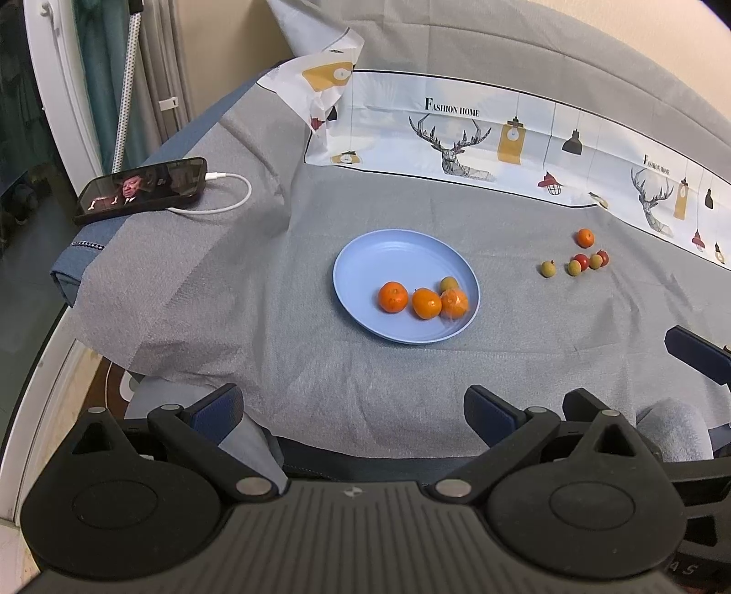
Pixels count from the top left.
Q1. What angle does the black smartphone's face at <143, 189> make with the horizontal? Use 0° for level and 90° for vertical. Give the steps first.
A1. Normal (right, down, forward): [0.15, -0.58, -0.80]
Up: [0.06, -0.62, -0.78]
Result: 6 degrees.

